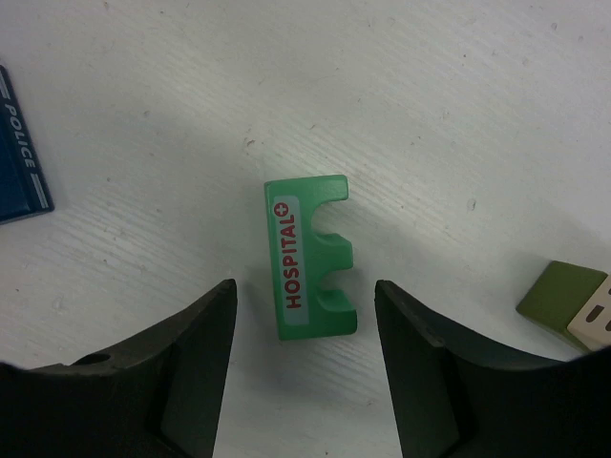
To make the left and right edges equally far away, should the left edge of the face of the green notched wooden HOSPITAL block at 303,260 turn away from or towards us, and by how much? Turn it away from us by 6 degrees
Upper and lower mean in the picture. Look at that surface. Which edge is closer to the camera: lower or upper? Upper
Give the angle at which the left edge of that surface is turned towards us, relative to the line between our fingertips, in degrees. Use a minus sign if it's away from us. 8
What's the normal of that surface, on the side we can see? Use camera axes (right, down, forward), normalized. x=0.11, y=0.13, z=-0.99
